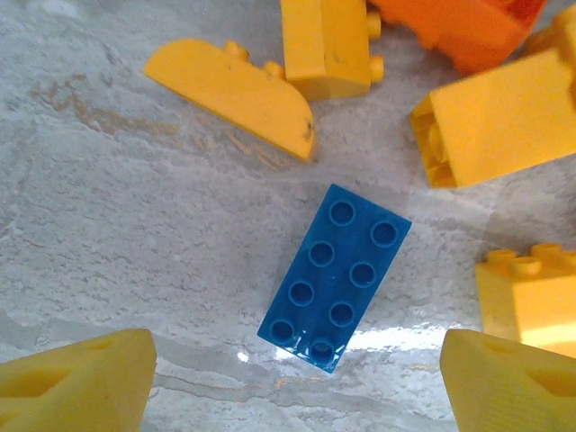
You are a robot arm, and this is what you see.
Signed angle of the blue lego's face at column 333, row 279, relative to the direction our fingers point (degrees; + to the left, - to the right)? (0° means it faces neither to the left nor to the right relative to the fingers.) 7
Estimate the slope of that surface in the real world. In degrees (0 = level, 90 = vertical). 2°
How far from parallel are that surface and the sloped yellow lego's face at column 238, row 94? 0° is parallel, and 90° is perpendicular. 2°
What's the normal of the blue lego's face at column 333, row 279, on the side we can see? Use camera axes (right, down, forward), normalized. x=-0.15, y=0.03, z=-0.99
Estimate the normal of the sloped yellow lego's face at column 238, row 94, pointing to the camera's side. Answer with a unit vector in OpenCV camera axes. x=-0.13, y=0.06, z=-0.99
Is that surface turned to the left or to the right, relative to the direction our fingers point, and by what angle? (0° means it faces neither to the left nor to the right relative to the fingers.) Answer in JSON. {"direction": "left", "degrees": 7}
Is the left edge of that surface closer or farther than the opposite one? Farther
